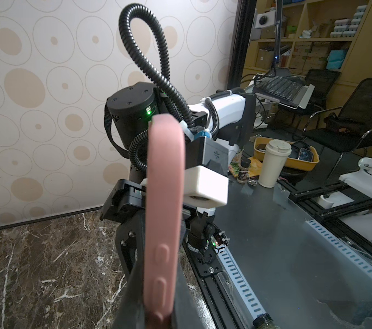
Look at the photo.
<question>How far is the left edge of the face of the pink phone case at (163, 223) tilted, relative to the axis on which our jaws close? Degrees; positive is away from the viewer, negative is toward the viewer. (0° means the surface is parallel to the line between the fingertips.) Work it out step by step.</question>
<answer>Normal (right, down, forward): x=0.12, y=0.23, z=-0.96
Line between the fingertips: x=0.98, y=0.00, z=0.17
Result: 3</answer>
